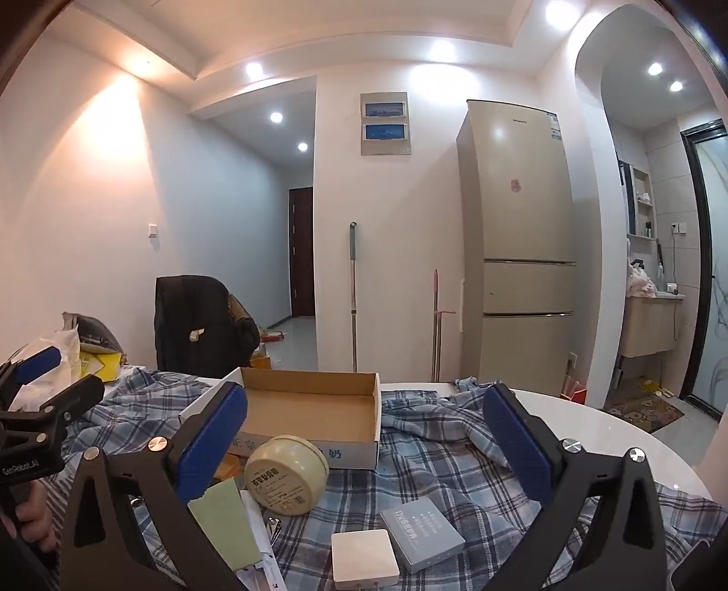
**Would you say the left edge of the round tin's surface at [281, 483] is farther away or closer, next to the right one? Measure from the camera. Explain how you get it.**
Normal (right, down, forward): x=-0.12, y=-0.06, z=-0.99
Result: farther away

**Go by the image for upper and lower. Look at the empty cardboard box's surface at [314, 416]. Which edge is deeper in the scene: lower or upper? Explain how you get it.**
Normal (right, down, forward): x=-0.01, y=-0.99, z=-0.16
Result: upper

